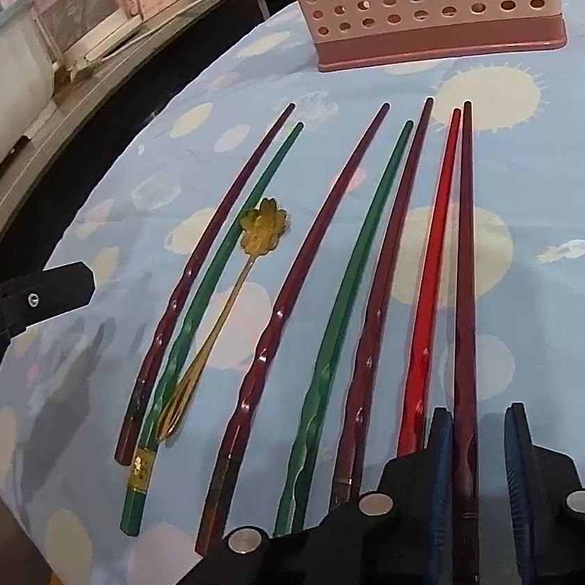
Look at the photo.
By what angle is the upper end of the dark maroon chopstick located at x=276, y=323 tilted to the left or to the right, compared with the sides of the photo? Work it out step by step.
Ends: upper x=387, y=103; lower x=206, y=556
Result: 22° right
